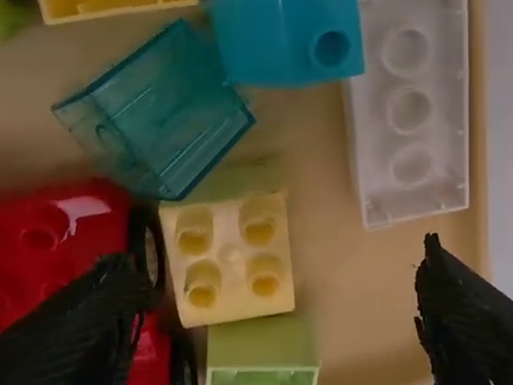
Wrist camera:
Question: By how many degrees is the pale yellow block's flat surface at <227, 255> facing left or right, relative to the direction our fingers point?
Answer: 10 degrees right

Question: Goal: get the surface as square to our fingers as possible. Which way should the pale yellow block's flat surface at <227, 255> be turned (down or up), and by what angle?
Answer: turn it 10 degrees down

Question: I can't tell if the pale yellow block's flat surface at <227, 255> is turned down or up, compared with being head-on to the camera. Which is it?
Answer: down

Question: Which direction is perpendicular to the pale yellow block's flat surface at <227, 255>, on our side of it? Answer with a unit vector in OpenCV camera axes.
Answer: [0.13, 0.44, -0.89]

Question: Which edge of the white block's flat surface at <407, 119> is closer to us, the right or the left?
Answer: left

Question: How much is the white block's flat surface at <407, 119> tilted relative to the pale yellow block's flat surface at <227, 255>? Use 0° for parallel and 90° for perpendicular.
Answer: 3 degrees

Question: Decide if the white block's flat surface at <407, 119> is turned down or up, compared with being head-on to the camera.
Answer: down

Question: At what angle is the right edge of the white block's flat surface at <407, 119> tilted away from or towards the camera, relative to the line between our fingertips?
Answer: 7 degrees away

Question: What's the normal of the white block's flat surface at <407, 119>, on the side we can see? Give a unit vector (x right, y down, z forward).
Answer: [0.09, 0.47, -0.88]

